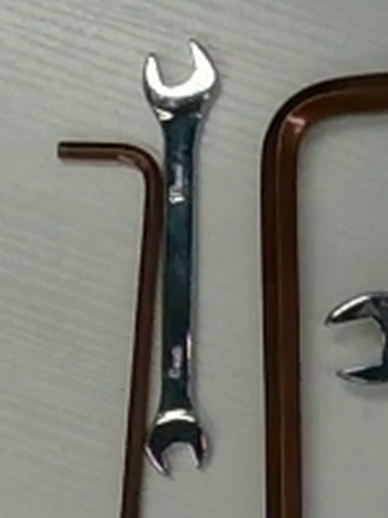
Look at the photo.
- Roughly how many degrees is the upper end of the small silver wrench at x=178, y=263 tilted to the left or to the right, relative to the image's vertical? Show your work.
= Ends: upper x=181, y=43; lower x=176, y=472
Result: to the right by 1°
